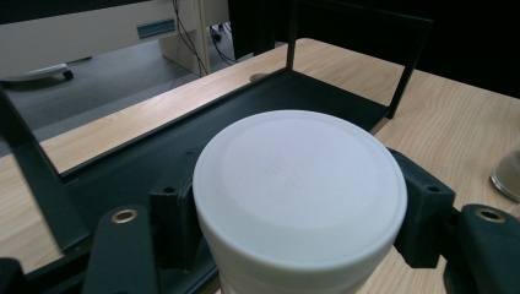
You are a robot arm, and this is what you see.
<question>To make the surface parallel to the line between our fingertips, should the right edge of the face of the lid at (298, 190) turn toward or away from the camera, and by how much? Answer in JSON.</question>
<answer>{"turn": "none", "degrees": 0}</answer>
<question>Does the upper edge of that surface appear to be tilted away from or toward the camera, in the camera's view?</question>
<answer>Away</answer>
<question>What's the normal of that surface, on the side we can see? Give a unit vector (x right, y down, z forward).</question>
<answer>(0.00, -0.73, -0.68)</answer>
